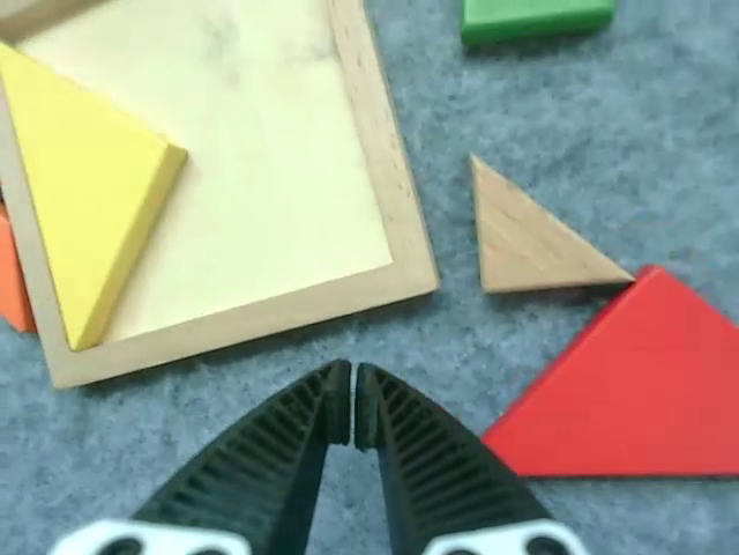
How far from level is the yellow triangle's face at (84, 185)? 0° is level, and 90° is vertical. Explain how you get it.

Normal (right, down, forward): (-0.27, 0.04, -0.96)
Up: (-0.24, 0.05, -0.97)
Result: 2°

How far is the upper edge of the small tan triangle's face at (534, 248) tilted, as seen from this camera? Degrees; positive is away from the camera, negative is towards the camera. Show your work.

Normal (right, down, forward): (-0.25, -0.01, -0.97)
Result: 3

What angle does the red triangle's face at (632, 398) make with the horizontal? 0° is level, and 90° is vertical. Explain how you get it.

Normal (right, down, forward): (-0.24, 0.03, -0.97)
Up: (-0.24, 0.05, -0.97)
Result: 1°

